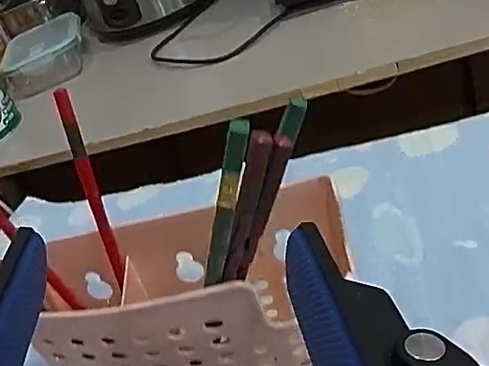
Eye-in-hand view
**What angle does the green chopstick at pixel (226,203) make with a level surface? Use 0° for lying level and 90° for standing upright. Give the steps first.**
Ends: upper (240,119); lower (210,287)
Axis, lower to upper (right, down, forward): (0.13, -0.70, -0.70)
Up: (-0.26, -0.75, -0.61)
Result: 66°

